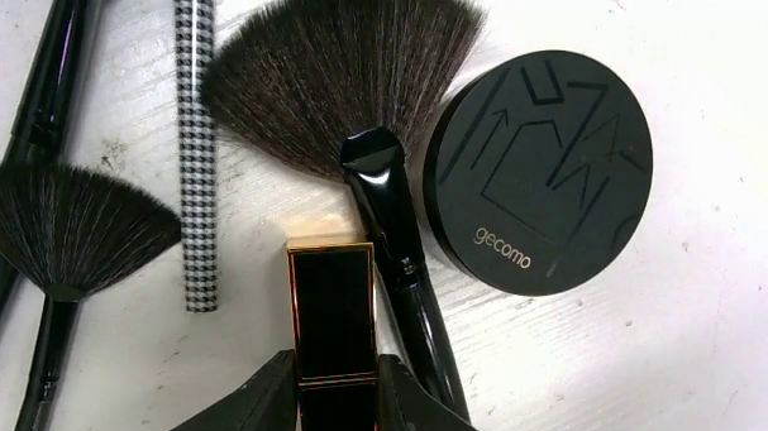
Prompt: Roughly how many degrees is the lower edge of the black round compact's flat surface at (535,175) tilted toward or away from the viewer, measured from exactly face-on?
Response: 0 degrees

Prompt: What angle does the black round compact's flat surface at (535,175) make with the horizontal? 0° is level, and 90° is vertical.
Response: 1 degree

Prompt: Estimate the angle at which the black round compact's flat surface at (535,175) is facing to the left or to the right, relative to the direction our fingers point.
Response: right by 13 degrees

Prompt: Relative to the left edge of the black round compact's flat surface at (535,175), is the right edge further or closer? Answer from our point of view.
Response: further

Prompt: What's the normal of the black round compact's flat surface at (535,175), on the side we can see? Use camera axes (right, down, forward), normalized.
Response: (0.21, 0.05, -0.98)

